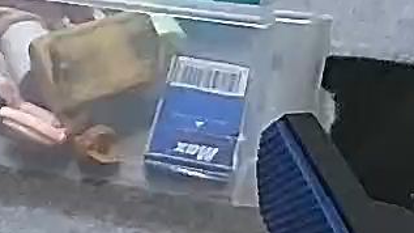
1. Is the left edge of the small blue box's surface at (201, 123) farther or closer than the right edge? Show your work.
Normal (right, down, forward): x=-0.16, y=0.73, z=-0.66
Result: farther
